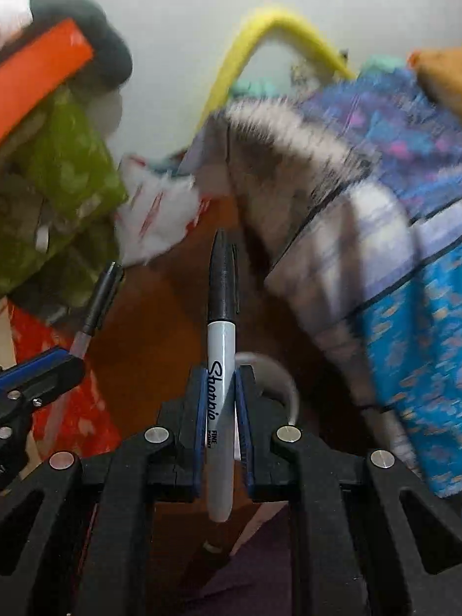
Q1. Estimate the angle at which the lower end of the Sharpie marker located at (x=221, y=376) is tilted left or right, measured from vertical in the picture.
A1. 1° left.

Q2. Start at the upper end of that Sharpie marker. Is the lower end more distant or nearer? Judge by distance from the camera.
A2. Nearer.

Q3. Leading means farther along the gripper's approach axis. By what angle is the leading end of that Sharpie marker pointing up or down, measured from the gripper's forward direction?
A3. 53° up.

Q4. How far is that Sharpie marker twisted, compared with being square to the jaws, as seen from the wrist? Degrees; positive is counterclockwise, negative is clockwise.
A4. -1

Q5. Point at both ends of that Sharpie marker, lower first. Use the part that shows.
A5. (x=218, y=522) and (x=223, y=229)

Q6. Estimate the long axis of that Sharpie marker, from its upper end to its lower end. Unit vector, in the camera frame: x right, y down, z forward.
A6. [0.00, 0.93, -0.36]

